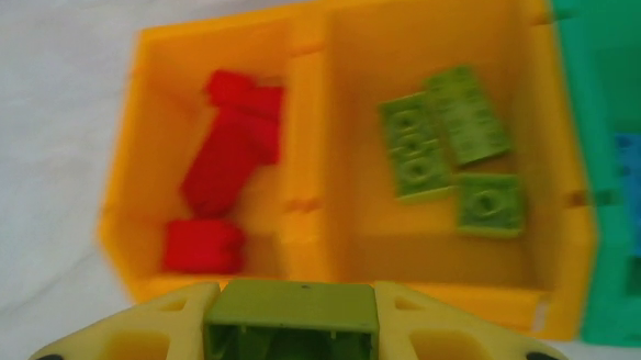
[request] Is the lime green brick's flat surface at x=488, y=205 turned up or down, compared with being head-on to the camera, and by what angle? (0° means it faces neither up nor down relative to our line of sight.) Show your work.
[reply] Normal (right, down, forward): [-0.27, -0.32, -0.91]
Result: up by 16 degrees
